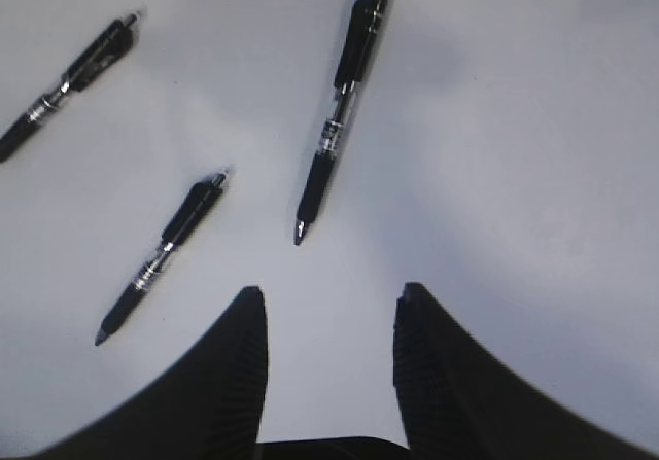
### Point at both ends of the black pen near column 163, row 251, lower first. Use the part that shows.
column 97, row 345 and column 223, row 168

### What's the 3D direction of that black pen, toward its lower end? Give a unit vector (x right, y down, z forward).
(-0.60, 0.73, 0.33)

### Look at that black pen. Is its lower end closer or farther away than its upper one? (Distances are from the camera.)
farther away

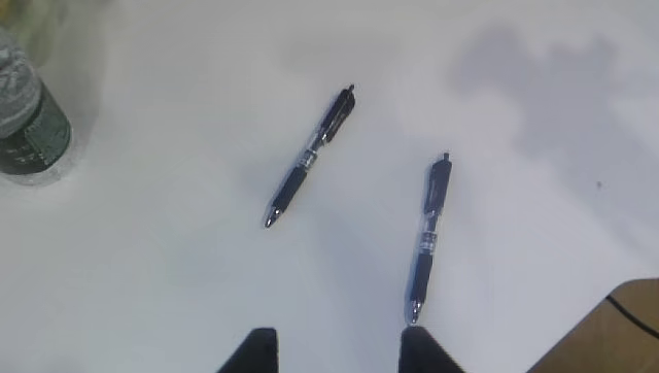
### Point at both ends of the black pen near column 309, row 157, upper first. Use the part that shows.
column 355, row 86 and column 264, row 226

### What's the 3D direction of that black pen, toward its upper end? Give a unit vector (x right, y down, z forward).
(0.48, -0.78, 0.40)

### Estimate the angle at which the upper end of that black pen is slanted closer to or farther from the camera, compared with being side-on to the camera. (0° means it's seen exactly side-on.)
26° farther

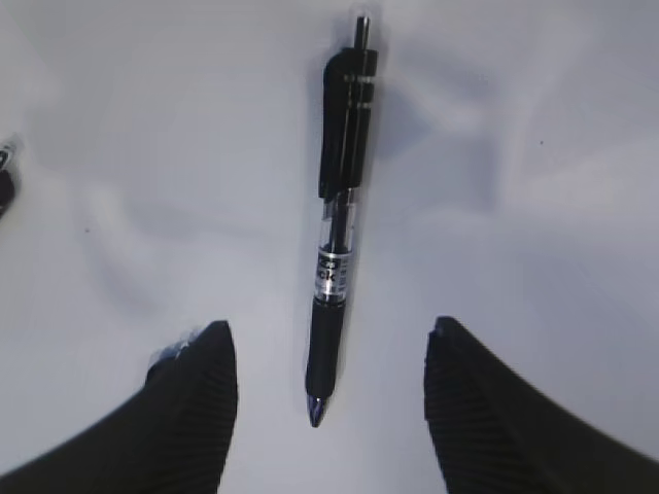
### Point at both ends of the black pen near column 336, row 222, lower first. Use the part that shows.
column 317, row 427 and column 356, row 16

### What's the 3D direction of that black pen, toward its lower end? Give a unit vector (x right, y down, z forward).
(-0.08, 0.93, 0.35)

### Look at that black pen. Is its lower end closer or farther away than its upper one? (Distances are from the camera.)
farther away

